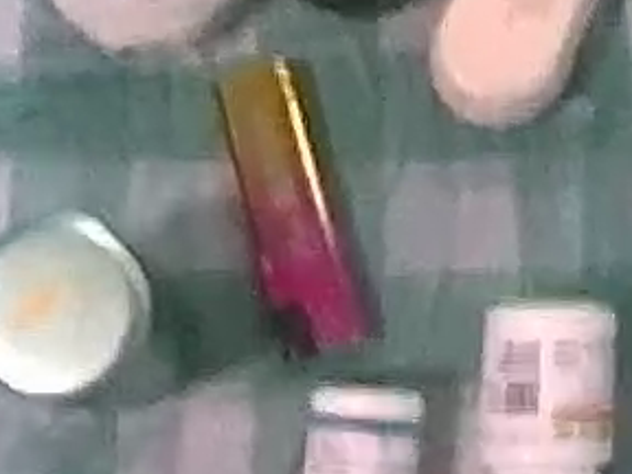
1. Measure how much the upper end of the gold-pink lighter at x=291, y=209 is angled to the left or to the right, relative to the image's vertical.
14 degrees left
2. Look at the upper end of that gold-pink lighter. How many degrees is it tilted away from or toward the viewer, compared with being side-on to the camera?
11 degrees away
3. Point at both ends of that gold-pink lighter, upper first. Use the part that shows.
x=255, y=60 and x=329, y=358
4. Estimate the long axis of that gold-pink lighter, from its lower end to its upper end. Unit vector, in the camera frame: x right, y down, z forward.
(-0.24, -0.96, 0.16)
